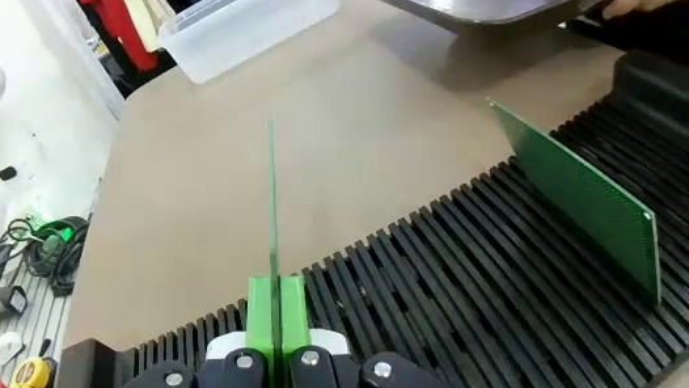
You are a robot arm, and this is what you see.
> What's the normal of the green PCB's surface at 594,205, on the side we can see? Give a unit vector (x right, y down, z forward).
(-0.77, 0.63, 0.10)
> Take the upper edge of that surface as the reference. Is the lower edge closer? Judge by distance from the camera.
No.
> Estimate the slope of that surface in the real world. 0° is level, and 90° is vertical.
76 degrees.
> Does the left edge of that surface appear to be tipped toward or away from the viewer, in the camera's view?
Away.
